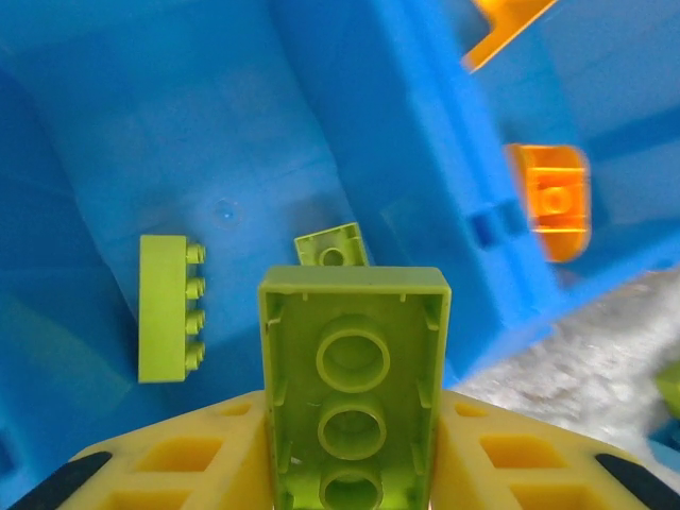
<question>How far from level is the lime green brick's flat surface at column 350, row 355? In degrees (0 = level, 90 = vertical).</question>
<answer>19 degrees</answer>
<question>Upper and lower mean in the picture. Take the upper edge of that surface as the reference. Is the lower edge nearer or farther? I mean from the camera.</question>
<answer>Farther</answer>
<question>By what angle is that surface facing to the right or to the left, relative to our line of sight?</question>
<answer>1 degree to the left</answer>
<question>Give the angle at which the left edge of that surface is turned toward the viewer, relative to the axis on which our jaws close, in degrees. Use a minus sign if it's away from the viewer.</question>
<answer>-1</answer>
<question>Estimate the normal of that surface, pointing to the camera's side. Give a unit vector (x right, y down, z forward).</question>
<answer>(-0.04, 0.23, -0.97)</answer>
